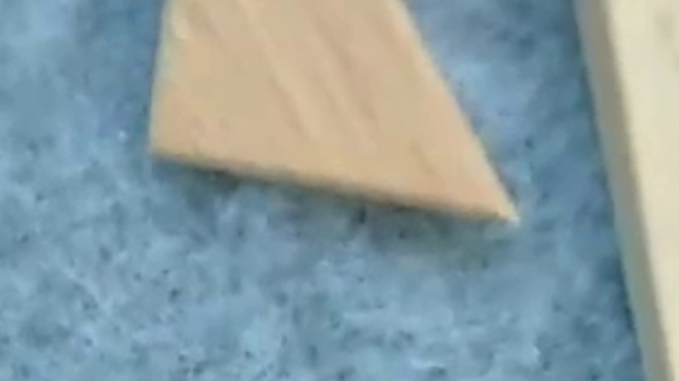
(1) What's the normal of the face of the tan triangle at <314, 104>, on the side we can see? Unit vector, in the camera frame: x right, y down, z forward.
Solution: [0.08, 0.18, -0.98]
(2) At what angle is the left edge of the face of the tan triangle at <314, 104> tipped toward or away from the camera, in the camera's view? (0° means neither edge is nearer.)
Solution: toward by 3°
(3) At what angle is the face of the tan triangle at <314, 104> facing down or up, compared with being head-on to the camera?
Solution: down by 6°
